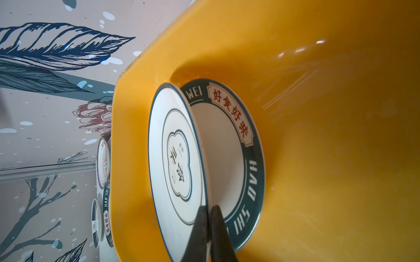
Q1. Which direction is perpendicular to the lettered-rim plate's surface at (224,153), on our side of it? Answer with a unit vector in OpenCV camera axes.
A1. [-0.59, -0.05, -0.81]

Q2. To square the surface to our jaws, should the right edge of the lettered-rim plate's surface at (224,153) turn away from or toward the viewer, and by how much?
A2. Turn it 37° away from the viewer

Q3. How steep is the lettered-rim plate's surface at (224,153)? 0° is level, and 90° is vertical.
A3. 9°

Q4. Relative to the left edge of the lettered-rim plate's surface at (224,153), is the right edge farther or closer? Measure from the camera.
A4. Closer

